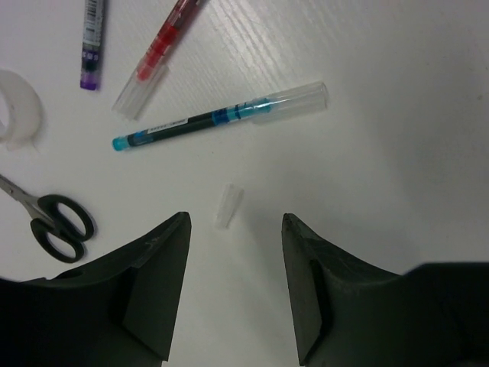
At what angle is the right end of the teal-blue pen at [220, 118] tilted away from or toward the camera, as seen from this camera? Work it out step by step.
Ends: right [326, 93]; left [112, 144]
Axis, left to right (right, down, forward): (0.96, -0.17, -0.23)
Result: 17 deg toward the camera.
